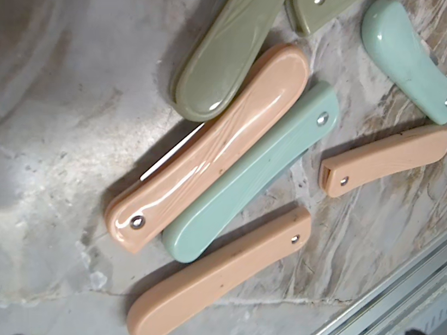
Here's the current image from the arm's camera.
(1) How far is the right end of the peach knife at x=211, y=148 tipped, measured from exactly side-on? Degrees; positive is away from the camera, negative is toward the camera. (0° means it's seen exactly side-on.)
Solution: 6
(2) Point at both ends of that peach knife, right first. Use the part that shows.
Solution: x=307, y=58 and x=114, y=239
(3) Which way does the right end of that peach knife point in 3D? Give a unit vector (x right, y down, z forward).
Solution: [0.75, -0.66, 0.08]
